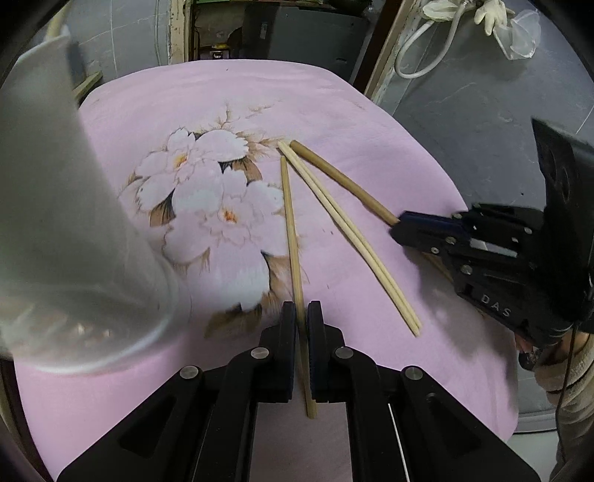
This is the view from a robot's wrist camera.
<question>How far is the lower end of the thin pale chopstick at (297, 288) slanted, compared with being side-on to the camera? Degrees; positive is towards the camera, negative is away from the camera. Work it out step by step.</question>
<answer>Ends: lower (311, 418); upper (283, 156)
Axis, upper to lower (right, down, forward): (0.10, 0.86, -0.51)
Result: 27</answer>
